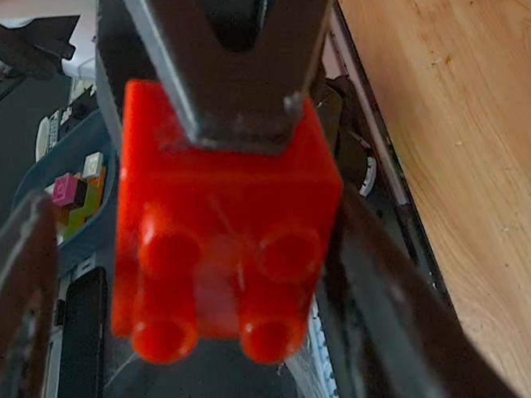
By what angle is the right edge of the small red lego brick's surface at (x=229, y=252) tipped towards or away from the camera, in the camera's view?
away from the camera by 8°

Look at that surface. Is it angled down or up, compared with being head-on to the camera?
down

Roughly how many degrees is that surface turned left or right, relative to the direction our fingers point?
right by 3°

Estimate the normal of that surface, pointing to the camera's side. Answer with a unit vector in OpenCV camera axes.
[0.16, 0.55, -0.82]

